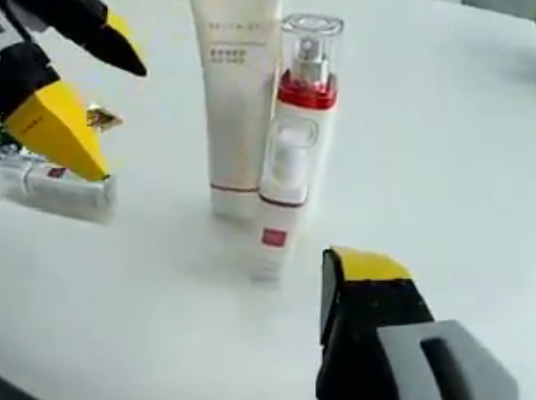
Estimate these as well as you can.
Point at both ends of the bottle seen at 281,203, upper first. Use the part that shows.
291,125 and 265,280

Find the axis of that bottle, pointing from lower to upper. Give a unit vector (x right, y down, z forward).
(0.09, -0.78, -0.62)

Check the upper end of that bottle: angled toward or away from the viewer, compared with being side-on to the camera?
toward

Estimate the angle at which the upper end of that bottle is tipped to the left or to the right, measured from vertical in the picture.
10 degrees right

